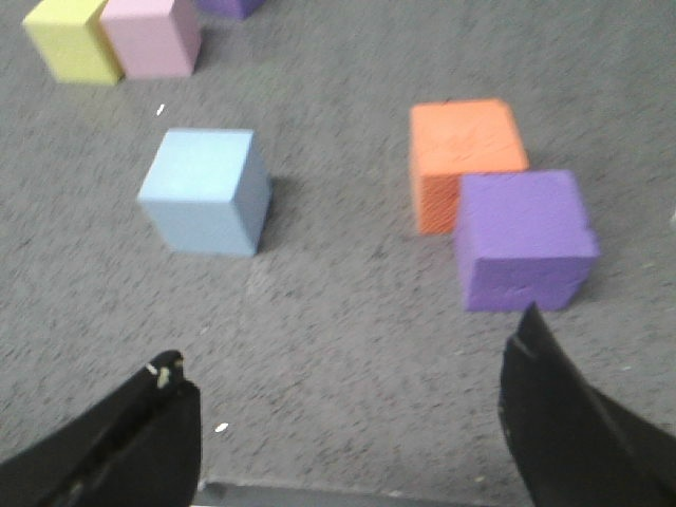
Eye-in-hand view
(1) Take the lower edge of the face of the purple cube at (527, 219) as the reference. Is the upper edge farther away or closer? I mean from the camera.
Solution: Farther away
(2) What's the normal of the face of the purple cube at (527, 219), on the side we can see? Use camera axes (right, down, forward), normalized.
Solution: [-0.07, -0.57, -0.82]
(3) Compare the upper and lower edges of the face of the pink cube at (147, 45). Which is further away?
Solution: Lower
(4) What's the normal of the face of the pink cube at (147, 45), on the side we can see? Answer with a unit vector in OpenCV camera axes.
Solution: [-0.02, 0.83, -0.56]
